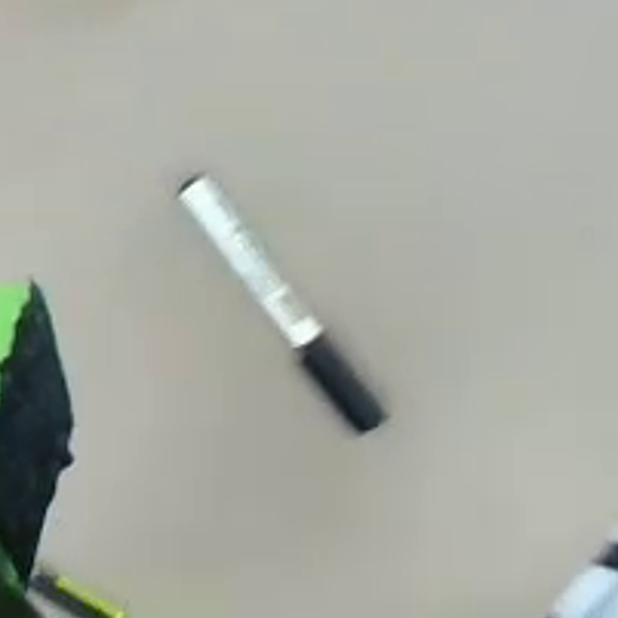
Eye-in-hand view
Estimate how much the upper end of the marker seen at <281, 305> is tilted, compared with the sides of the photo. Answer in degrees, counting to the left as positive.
37

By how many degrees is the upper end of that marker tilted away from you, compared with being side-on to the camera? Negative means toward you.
-4

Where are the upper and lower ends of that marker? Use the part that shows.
<190, 181> and <374, 428>

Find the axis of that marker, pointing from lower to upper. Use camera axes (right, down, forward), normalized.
(-0.59, -0.80, -0.08)

